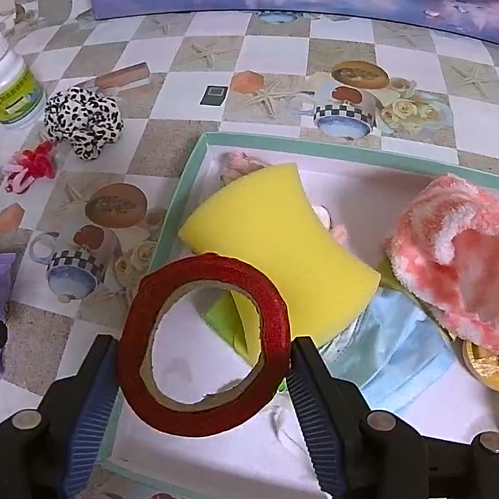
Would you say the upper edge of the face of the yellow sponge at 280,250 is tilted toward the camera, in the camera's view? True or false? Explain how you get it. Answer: Normal (right, down, forward): [-0.14, -0.36, -0.92]
Result: False
